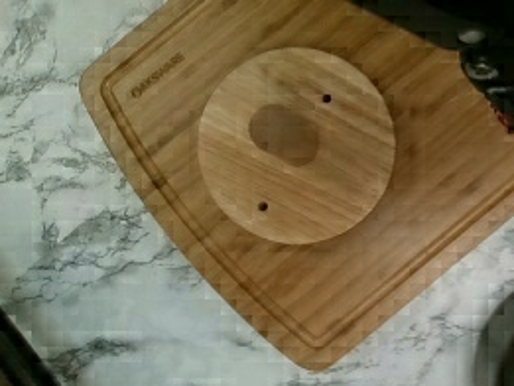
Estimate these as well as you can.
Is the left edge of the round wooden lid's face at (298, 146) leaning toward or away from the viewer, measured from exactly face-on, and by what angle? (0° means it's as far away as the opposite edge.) Away by 13°
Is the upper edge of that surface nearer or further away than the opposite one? Further away
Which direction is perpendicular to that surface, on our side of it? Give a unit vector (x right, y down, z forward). (-0.29, -0.07, -0.96)
